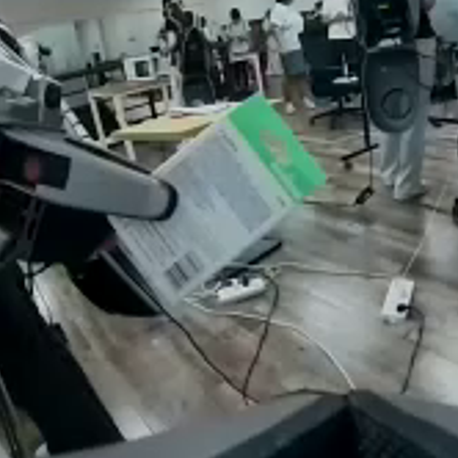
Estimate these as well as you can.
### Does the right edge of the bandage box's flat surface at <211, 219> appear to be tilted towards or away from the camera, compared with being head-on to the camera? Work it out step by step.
Normal (right, down, forward): x=-0.29, y=0.15, z=-0.94
Result: towards

